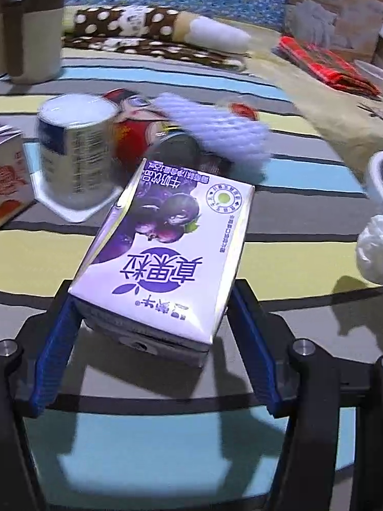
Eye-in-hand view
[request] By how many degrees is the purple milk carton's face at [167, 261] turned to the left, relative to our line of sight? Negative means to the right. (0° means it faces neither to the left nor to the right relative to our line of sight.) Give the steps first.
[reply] Normal (right, down, forward): [0.07, -0.49, -0.87]
Result: 0
